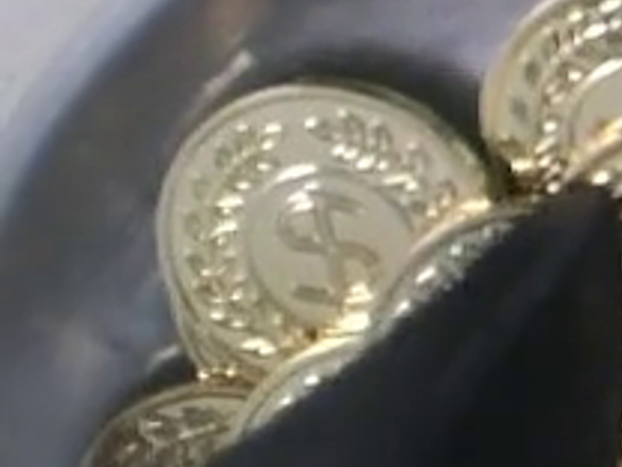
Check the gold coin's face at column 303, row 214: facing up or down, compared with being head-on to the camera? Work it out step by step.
Normal (right, down, forward): (-0.38, 0.39, -0.84)
Result: Down
